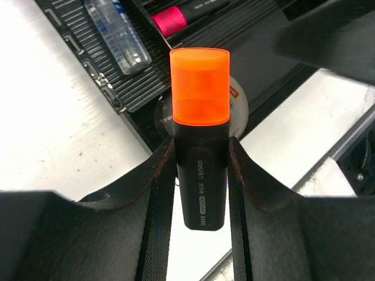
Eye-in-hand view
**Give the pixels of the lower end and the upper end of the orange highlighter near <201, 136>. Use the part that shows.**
<205, 230> and <198, 47>

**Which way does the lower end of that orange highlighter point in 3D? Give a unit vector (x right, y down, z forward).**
x=0.06, y=0.87, z=0.48

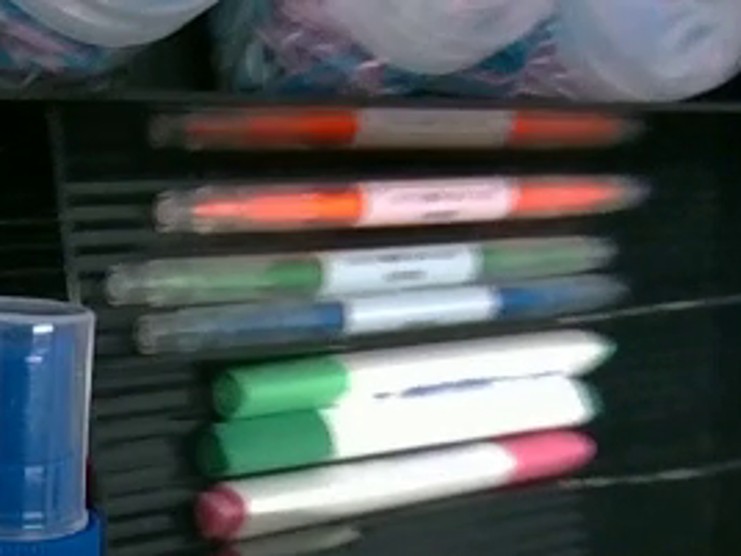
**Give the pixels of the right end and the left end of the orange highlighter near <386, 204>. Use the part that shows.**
<644, 193> and <156, 214>

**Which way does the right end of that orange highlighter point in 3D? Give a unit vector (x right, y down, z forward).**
x=0.74, y=-0.03, z=0.68

